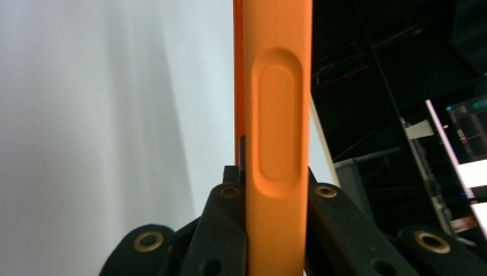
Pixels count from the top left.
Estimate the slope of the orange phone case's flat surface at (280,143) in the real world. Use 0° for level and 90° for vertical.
62°
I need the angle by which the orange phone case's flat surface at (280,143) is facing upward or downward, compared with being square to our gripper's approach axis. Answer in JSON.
{"direction": "up", "degrees": 6}
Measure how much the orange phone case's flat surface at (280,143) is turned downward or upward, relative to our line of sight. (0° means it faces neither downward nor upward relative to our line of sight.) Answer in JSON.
{"direction": "down", "degrees": 13}
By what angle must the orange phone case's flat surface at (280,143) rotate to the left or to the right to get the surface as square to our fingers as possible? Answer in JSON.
{"turn": "none", "degrees": 0}
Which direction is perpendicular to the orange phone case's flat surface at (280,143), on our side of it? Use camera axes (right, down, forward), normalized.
x=0.01, y=0.21, z=-0.98
